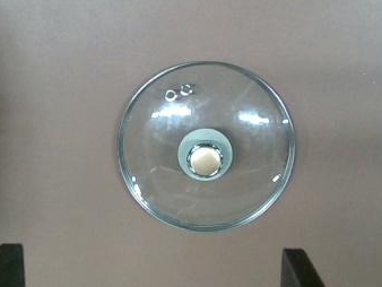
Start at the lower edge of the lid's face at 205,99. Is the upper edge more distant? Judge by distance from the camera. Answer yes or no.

No

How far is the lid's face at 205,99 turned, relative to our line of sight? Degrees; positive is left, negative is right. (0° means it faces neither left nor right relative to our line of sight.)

-1

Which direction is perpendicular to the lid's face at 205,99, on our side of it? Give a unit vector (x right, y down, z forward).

(-0.01, 0.25, -0.97)

